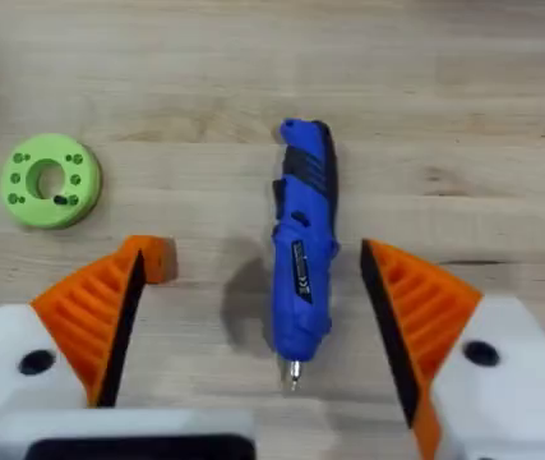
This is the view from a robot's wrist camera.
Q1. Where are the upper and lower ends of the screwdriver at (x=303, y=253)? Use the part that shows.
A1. (x=313, y=120) and (x=293, y=390)

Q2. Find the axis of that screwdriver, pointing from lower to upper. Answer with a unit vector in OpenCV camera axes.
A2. x=0.09, y=-0.98, z=0.17

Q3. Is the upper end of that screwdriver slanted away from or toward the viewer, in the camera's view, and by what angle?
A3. away from the viewer by 8 deg

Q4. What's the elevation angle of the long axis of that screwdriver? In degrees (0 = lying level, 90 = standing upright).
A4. 3 deg

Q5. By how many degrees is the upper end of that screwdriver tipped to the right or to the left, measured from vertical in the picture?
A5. to the right by 4 deg

